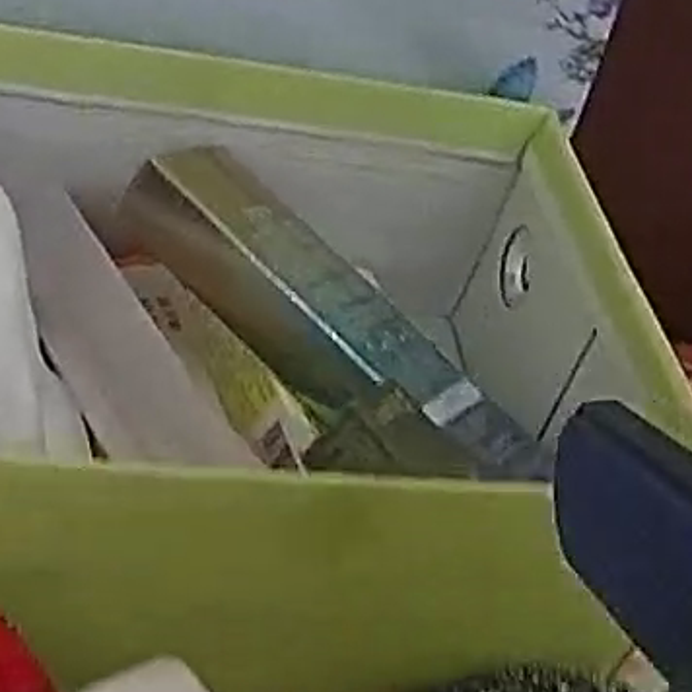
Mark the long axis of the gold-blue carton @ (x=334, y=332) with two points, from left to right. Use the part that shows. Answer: (x=145, y=161) and (x=524, y=500)
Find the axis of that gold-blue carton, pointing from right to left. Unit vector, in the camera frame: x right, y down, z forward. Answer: [-0.71, -0.64, 0.28]
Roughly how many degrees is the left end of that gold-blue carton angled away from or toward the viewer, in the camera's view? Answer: 18° away
